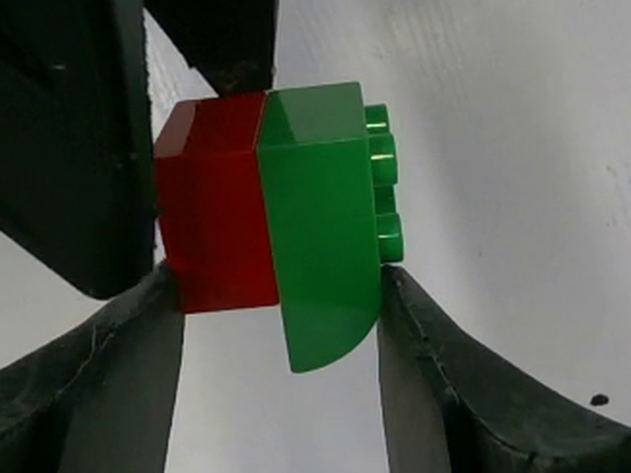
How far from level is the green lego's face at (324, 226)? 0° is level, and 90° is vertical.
17°.
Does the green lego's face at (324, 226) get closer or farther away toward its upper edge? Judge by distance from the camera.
Closer.
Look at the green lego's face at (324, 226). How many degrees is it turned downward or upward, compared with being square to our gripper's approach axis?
29° upward.
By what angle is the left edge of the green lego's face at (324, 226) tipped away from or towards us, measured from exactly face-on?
1° towards us.
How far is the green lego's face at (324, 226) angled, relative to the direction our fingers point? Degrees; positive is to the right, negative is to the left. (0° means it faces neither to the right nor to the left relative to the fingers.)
0
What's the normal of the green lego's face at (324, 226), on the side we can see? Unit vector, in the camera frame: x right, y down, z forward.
x=0.00, y=0.43, z=-0.90
